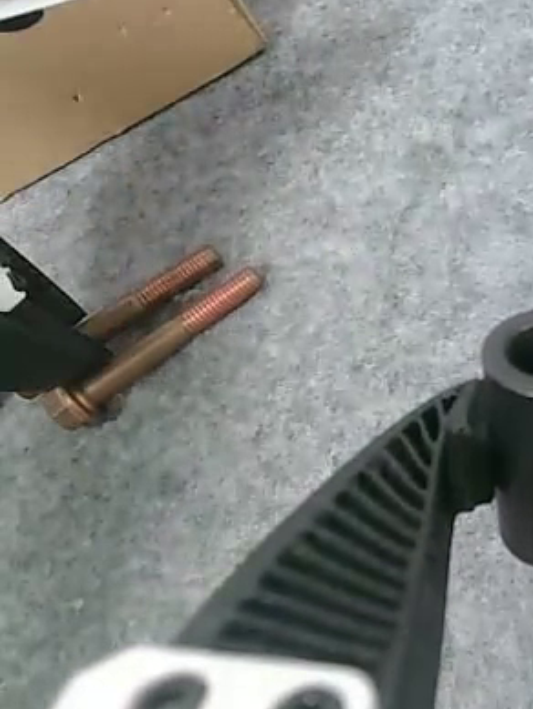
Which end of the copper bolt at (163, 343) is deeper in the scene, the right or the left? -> Left
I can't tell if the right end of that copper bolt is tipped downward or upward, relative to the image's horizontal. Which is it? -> Up
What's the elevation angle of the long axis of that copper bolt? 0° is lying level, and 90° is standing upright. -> 4°
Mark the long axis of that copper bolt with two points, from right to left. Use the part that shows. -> (260, 274) and (57, 421)
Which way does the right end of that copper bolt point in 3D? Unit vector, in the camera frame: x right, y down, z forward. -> (0.78, -0.62, -0.11)
